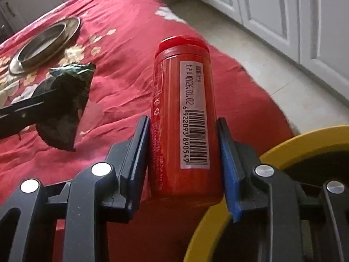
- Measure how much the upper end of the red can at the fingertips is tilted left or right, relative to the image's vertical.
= left by 2 degrees
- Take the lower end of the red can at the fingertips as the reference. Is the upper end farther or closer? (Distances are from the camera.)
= farther
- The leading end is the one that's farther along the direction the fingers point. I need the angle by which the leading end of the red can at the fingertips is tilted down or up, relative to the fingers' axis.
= up by 37 degrees
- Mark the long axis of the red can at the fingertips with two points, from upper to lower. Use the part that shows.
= (181, 36) and (186, 207)
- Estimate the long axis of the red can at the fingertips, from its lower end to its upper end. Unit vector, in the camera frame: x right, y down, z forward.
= (-0.01, -0.93, 0.38)
